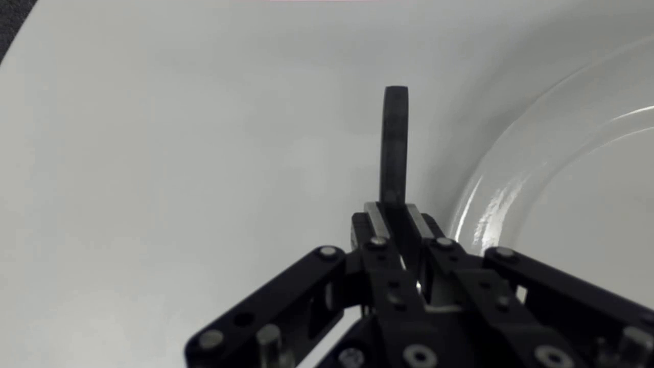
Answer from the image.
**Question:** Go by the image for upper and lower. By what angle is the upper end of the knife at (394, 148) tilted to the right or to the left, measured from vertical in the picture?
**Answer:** To the right by 2 degrees.

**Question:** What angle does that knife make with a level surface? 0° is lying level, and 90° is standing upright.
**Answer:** 2 degrees.

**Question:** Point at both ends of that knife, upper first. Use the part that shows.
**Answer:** (396, 85) and (391, 207)

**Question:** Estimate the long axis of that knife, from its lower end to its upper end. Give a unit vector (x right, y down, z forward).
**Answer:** [0.01, -0.98, -0.17]

